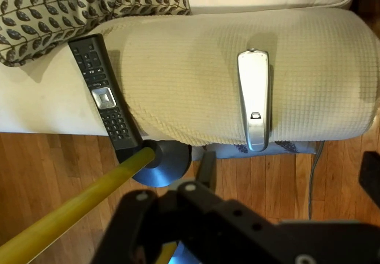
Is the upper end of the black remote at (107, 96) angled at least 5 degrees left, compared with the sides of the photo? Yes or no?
yes
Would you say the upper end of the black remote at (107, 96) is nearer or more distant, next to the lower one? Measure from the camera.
nearer
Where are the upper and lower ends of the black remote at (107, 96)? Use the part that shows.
(83, 36) and (129, 149)
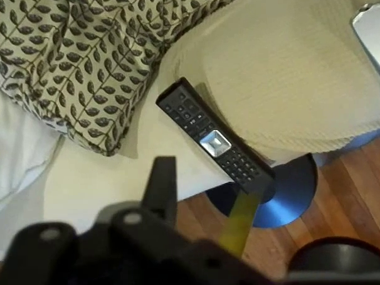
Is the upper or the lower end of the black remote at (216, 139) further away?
the lower end
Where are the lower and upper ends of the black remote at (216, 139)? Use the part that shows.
(265, 189) and (166, 88)
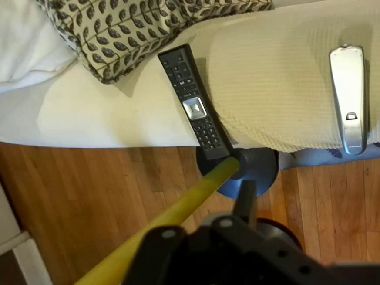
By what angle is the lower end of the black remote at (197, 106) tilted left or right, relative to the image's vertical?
right by 23 degrees
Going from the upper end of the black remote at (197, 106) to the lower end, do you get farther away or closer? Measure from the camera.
farther away
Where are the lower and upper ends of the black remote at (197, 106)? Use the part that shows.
(220, 159) and (172, 48)
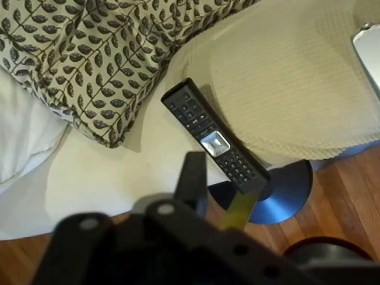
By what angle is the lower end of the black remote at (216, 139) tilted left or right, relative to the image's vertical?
right by 39 degrees
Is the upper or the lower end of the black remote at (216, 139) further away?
the lower end
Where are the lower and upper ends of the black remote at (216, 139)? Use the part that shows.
(259, 192) and (173, 86)
